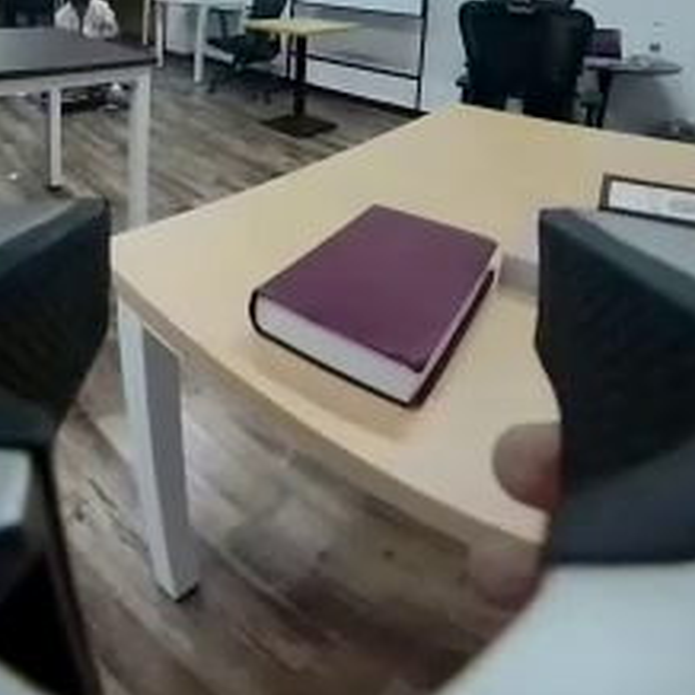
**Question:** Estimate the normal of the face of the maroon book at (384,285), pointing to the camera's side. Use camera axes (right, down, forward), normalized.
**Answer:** (0.09, -0.74, -0.66)

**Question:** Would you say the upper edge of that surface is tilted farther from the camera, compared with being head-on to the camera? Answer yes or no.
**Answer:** Yes

